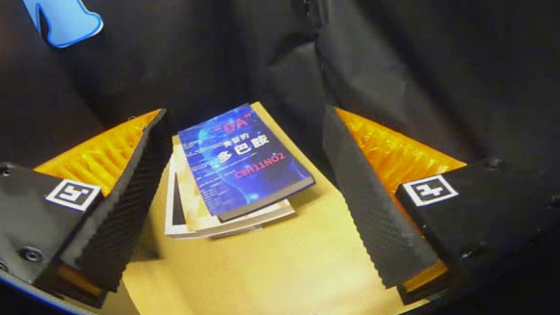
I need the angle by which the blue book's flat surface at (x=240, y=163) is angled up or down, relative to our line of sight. 35 degrees up.
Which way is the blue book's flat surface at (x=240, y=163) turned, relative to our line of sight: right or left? Left.
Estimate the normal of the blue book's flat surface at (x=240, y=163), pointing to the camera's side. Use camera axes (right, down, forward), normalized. (-0.28, -0.54, -0.80)
